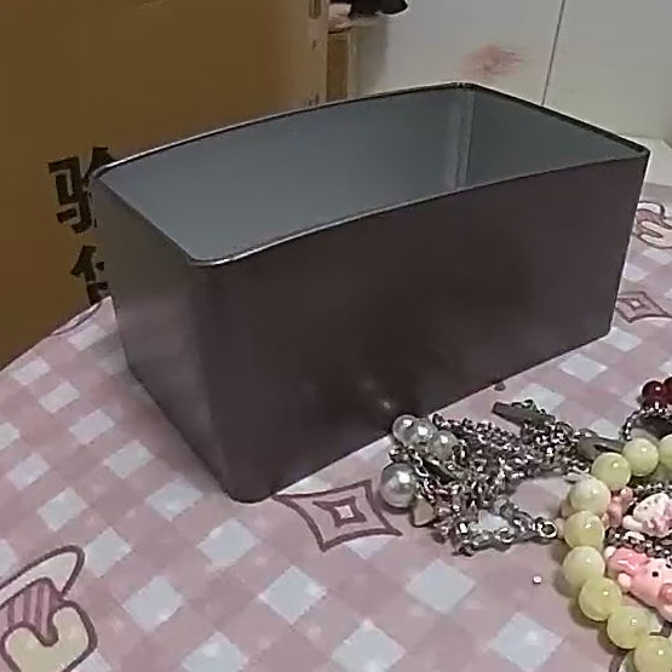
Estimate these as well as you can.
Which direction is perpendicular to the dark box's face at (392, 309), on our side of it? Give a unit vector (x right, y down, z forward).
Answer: (0.53, 0.43, -0.73)
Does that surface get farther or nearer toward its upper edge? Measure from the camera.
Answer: Nearer
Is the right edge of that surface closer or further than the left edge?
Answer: Further
